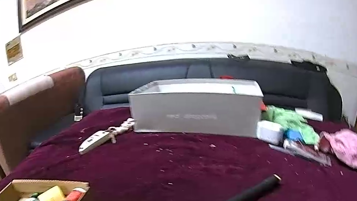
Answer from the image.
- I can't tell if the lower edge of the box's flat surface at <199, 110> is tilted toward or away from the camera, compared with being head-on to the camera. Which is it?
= Away.
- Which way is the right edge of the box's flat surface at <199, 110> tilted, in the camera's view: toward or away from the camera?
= Toward.
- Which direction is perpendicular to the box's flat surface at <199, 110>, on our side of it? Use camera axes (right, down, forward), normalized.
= [-0.25, 0.28, -0.93]
